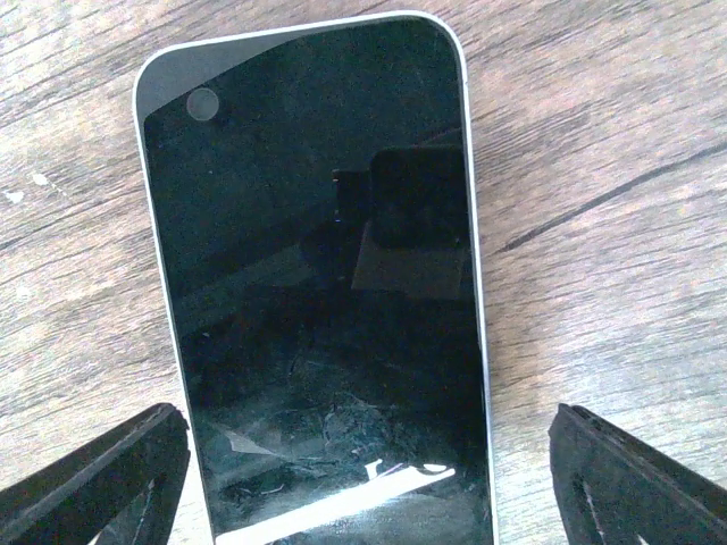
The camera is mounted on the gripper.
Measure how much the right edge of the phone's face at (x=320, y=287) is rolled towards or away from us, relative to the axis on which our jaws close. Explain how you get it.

Normal (right, down, forward): (-0.07, 0.16, -0.98)
Line between the fingertips: (1.00, 0.00, -0.01)
Result: Towards us by 4 degrees.

